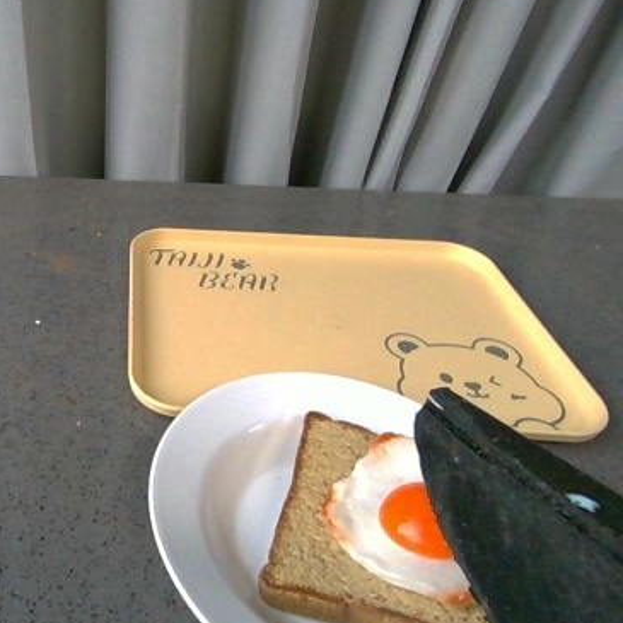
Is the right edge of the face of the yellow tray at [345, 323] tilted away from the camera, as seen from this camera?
yes
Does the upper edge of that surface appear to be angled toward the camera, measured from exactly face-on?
no
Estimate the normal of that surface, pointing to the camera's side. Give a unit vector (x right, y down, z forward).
x=0.20, y=-0.79, z=-0.58
